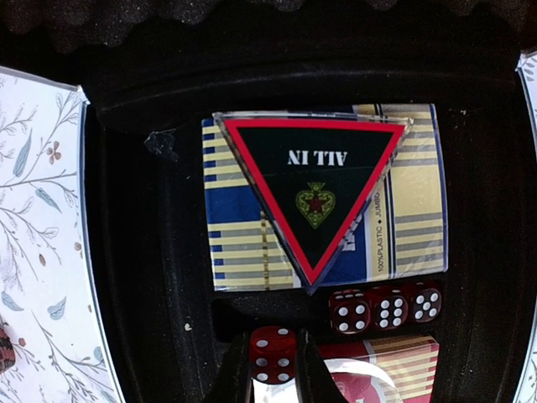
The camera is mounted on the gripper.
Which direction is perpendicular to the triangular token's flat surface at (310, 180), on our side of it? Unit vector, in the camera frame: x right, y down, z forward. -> x=-0.09, y=0.00, z=-1.00
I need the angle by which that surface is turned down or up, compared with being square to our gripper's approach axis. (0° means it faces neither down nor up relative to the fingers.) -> Up by 26°
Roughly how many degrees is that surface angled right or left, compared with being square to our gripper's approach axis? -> Left by 5°
